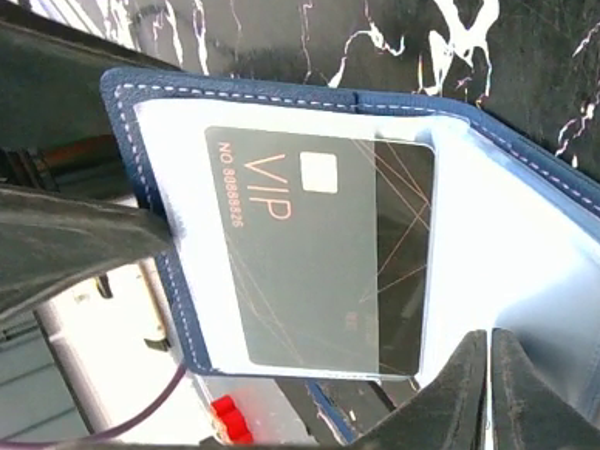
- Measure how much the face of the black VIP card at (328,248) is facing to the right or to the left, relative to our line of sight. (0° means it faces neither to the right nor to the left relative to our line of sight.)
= 15° left
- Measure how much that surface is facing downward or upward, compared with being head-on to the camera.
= 39° down
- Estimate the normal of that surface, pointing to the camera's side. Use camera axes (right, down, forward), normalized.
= x=-0.24, y=0.59, z=-0.77
